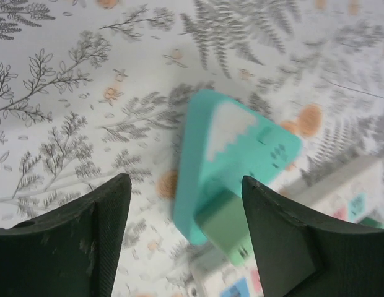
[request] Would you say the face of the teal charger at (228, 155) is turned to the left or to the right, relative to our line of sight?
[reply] Right.
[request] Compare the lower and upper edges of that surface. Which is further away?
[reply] Lower.
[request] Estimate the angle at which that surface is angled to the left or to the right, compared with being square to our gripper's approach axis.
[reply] Right by 35°.
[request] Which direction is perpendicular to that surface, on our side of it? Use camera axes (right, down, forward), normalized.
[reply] (0.54, 0.35, -0.77)
